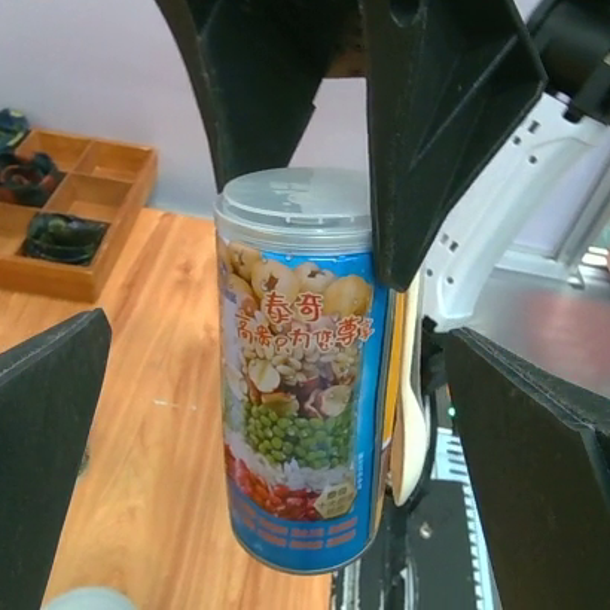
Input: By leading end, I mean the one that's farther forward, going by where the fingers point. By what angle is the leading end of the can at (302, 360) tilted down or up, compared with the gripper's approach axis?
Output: 63 deg up.
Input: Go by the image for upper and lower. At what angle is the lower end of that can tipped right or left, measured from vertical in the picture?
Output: 2 deg right.
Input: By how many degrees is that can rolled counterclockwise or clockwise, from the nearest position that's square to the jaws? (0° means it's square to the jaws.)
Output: 4 deg counterclockwise.
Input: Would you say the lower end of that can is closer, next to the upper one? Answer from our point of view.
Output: No.
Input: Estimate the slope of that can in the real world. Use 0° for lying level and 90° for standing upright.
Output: 69 deg.
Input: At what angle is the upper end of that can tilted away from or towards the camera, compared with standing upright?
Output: 17 deg away.
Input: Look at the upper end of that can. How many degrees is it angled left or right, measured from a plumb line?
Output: 14 deg left.
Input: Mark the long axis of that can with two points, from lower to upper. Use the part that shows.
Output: (308, 573) and (296, 169)
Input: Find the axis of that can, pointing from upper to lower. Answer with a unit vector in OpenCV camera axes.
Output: [0.02, 0.89, 0.46]
